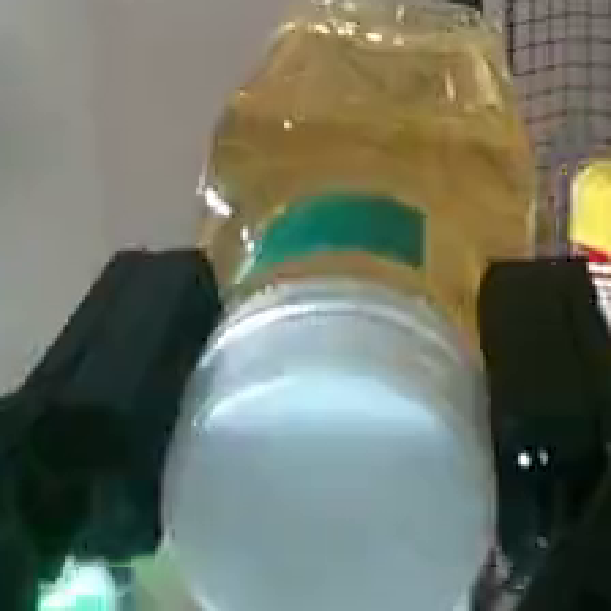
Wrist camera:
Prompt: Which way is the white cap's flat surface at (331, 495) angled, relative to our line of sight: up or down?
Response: Down

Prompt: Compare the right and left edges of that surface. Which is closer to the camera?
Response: The right edge

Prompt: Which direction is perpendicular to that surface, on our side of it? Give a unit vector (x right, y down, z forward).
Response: [-0.14, 0.49, -0.86]

